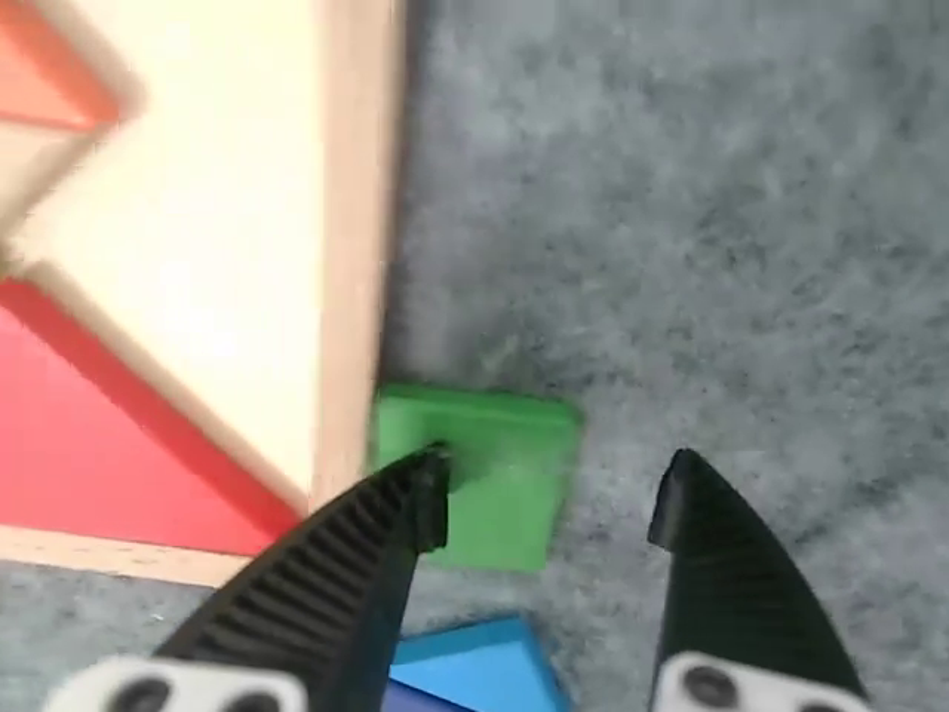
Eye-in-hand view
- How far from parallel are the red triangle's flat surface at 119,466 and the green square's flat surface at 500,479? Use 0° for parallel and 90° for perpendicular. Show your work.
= Normal (right, down, forward): x=-0.04, y=0.47, z=-0.88
Other normal: x=-0.02, y=0.52, z=-0.86
Result: 3 degrees
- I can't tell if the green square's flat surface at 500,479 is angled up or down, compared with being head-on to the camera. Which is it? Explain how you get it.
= Normal (right, down, forward): x=-0.02, y=0.52, z=-0.86
Result: down
